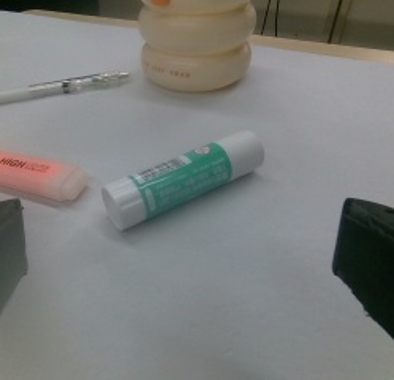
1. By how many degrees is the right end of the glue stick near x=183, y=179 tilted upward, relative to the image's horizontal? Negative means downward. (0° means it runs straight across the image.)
23
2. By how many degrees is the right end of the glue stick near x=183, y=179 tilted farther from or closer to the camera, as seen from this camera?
27 deg farther from the camera
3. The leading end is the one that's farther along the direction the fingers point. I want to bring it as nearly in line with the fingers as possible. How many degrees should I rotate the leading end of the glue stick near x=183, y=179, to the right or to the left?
turn it 64 deg to the left
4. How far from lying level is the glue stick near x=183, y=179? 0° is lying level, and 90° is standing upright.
0 deg
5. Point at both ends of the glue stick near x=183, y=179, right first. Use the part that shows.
x=262, y=146 and x=107, y=211
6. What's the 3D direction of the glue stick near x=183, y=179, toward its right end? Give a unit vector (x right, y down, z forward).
[0.81, -0.36, 0.46]
